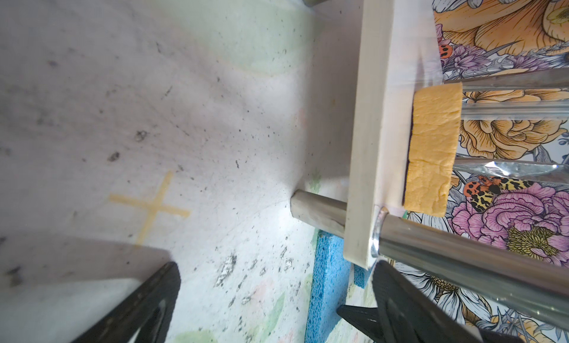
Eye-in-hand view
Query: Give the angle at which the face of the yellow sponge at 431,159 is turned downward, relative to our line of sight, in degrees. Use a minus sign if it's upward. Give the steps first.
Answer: Normal (right, down, forward): [-0.59, 0.22, -0.78]
Result: 10
